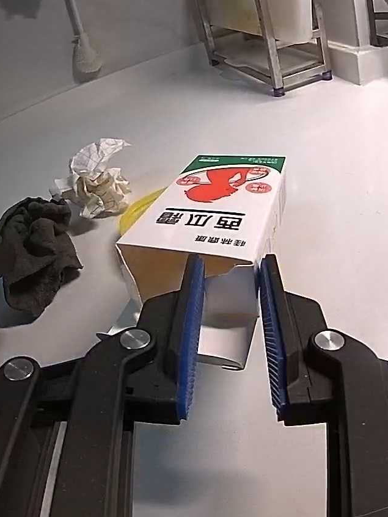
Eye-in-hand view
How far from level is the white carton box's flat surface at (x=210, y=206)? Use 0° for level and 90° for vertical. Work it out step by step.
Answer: Normal (right, down, forward): [-0.08, -0.81, -0.59]
Up: [-0.27, -0.69, -0.67]
Result: 14 degrees
